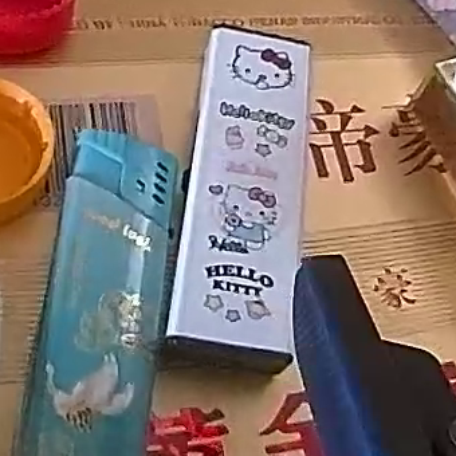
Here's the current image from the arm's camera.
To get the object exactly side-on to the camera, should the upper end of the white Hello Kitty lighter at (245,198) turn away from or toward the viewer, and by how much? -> turn it 31 degrees toward the viewer
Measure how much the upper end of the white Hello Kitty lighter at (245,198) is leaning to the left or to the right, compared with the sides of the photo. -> 7 degrees right
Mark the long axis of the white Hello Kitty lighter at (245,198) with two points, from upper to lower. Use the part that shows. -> (265,30) and (222,366)
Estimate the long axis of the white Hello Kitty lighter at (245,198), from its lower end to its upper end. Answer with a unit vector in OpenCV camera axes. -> (0.12, -0.88, 0.46)
